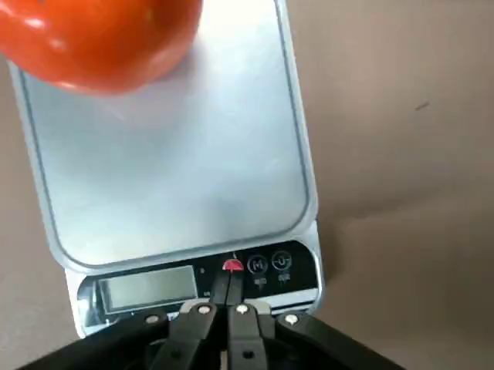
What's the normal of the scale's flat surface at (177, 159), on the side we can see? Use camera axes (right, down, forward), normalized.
(0.06, 0.03, -1.00)
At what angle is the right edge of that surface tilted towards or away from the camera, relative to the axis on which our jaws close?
5° away from the camera
